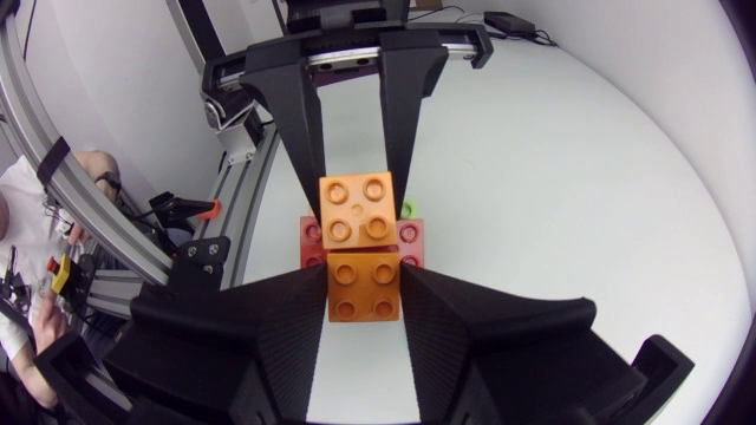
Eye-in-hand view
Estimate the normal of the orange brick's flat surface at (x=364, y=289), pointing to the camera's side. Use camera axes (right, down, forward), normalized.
[0.02, -0.04, -1.00]
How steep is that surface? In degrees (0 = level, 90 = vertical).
38 degrees
